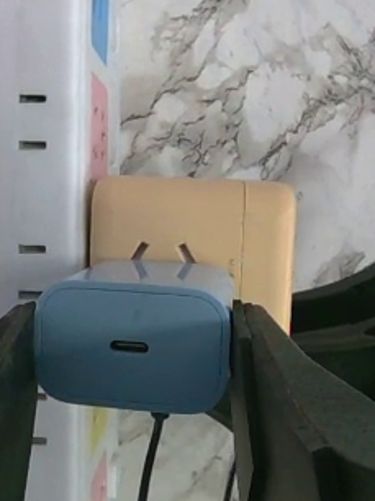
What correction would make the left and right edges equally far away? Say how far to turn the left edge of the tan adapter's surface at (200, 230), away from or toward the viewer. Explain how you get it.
Normal (right, down, forward): [-0.03, 0.06, -1.00]
Result: turn it toward the viewer by 1°

